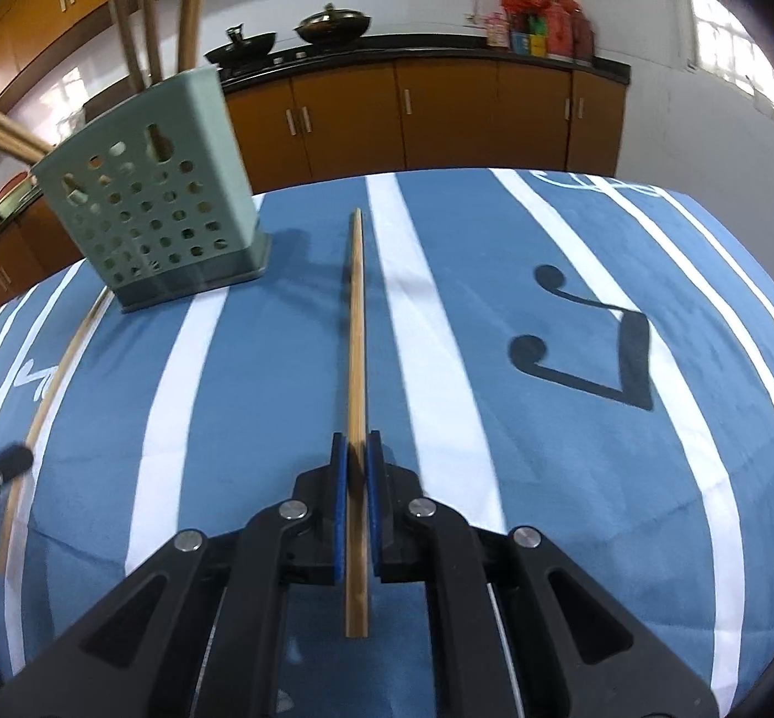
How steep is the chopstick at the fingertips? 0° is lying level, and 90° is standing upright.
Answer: 1 deg.
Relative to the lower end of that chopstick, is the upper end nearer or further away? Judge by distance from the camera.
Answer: Further away.
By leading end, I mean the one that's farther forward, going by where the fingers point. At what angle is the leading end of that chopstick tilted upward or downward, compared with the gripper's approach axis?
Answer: 36 deg up.
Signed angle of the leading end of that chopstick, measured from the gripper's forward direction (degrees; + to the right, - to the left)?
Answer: 0
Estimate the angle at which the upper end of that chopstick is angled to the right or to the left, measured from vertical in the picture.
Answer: 0 deg.
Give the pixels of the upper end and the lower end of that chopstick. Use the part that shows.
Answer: (357, 209) and (357, 637)
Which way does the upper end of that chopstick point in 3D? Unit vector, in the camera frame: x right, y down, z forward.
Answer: [-0.06, -0.77, 0.63]
